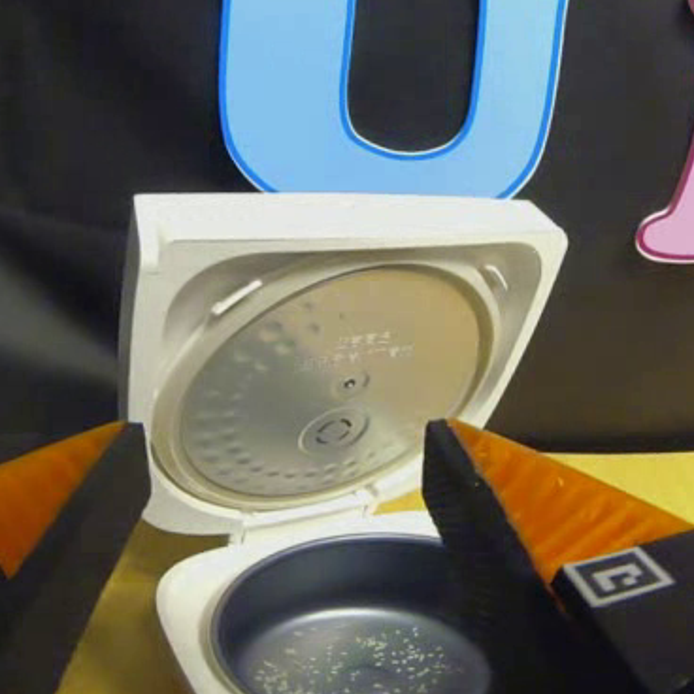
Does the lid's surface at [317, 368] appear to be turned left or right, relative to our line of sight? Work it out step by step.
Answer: Normal (right, down, forward): x=0.47, y=0.60, z=-0.65
Result: Right.
